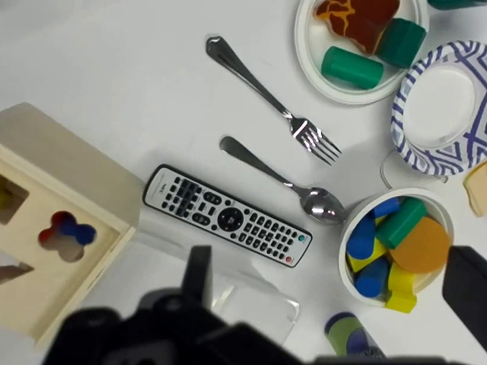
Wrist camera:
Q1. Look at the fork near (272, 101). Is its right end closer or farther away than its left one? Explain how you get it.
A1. Ends: right (335, 161); left (207, 39)
Axis, left to right (right, down, forward): x=0.73, y=0.61, z=0.31
Result: farther away

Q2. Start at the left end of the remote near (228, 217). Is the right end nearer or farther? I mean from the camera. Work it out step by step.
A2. Ends: right (305, 253); left (149, 180)
Axis, left to right (right, down, forward): x=0.84, y=0.43, z=0.34
Result: farther

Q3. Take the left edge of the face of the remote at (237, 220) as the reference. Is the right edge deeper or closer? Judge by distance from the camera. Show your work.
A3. Normal (right, down, forward): x=0.21, y=0.32, z=-0.92
Result: deeper

